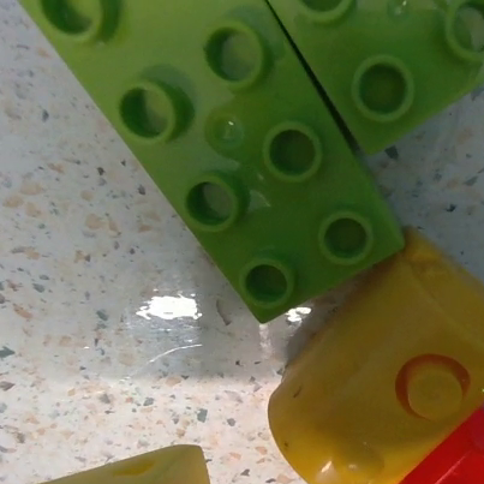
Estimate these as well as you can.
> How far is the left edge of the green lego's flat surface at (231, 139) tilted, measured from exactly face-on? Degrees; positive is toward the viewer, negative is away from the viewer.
-16
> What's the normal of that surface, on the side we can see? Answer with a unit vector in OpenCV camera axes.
(-0.26, 0.26, -0.93)
